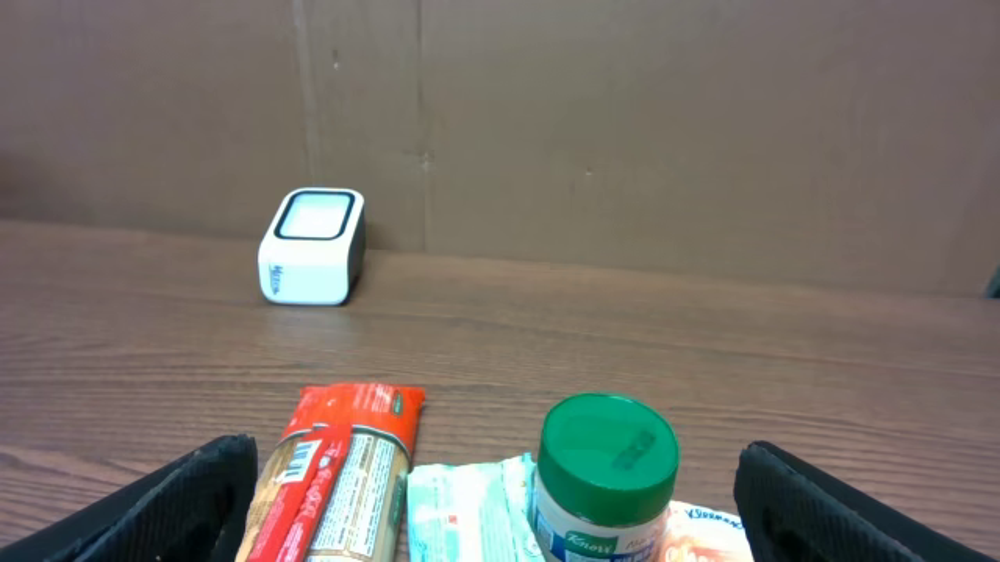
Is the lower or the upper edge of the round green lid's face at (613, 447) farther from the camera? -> the upper edge
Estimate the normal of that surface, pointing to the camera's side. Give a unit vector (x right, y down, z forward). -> (0.01, -0.85, -0.53)
